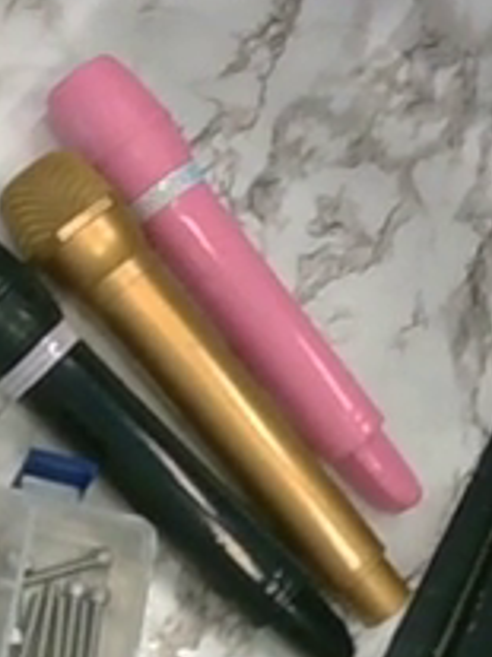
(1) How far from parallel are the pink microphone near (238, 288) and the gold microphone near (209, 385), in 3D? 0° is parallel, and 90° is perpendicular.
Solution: 4 degrees.
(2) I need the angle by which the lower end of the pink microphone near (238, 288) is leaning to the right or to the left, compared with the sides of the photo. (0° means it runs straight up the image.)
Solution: 36 degrees to the right.
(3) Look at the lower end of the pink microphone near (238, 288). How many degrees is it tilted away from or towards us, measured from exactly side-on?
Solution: 3 degrees away from us.
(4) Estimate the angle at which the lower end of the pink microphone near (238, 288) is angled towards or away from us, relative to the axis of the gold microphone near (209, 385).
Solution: 2 degrees towards us.
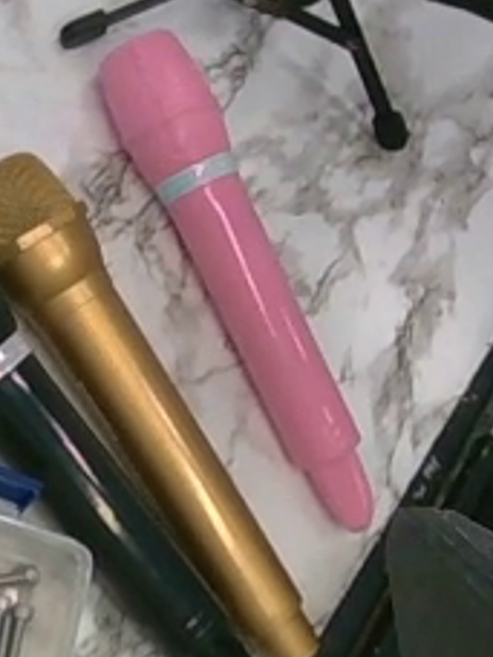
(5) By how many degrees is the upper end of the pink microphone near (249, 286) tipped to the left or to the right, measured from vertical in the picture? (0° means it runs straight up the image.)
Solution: 25 degrees to the left.
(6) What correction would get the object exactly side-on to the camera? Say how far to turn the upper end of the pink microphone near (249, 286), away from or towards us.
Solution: Turn it 1 degree away from us.
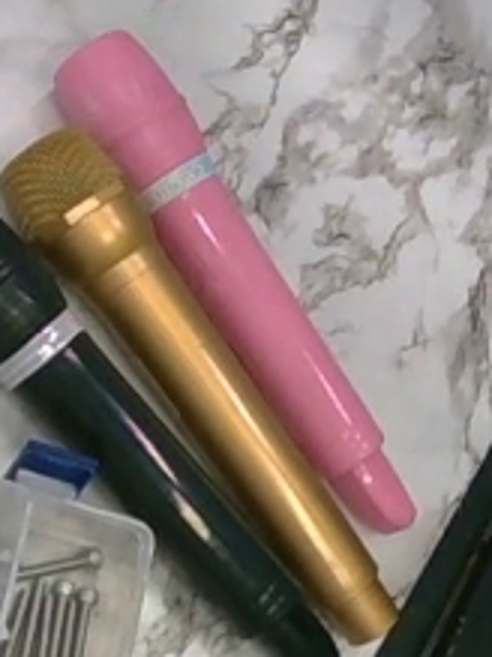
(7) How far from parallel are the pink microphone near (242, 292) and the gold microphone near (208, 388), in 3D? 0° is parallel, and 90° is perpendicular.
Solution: 3 degrees.
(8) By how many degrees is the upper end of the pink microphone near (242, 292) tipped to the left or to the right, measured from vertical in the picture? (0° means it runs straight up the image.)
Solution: 33 degrees to the left.
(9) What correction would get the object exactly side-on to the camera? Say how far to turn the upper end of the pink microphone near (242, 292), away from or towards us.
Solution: Turn it 5 degrees away from us.
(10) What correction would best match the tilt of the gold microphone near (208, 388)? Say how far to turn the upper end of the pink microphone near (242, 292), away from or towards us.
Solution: Turn it 2 degrees towards us.
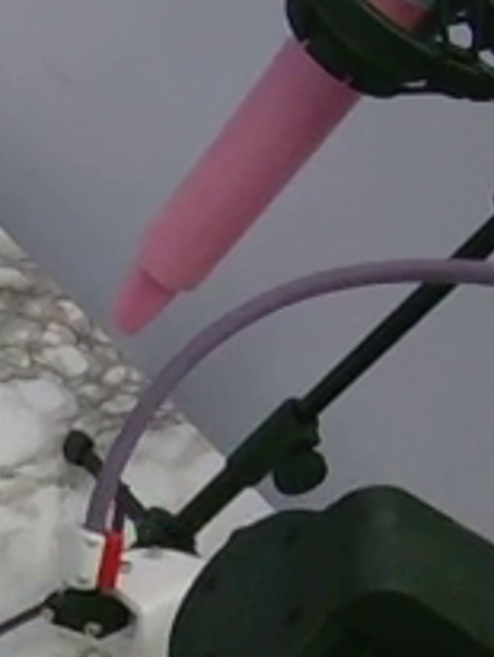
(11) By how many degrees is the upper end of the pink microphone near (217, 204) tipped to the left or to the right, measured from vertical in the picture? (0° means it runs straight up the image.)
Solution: 38 degrees to the right.
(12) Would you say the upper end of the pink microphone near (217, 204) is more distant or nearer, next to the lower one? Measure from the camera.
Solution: Nearer.
